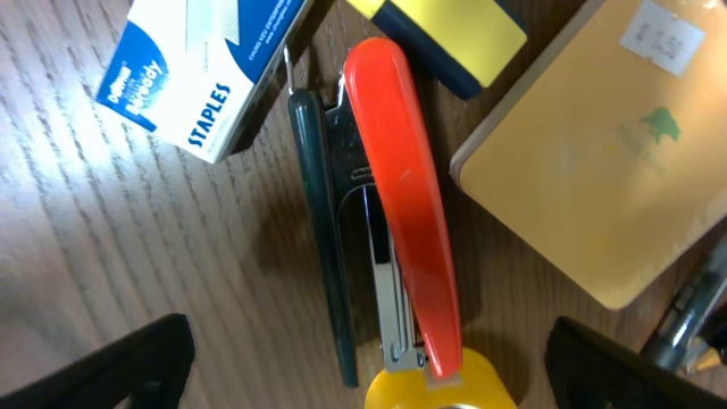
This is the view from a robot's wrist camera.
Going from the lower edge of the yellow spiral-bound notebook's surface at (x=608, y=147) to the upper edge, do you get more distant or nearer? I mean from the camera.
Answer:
nearer
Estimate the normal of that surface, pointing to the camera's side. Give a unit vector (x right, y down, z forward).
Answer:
(0.06, 0.34, -0.94)
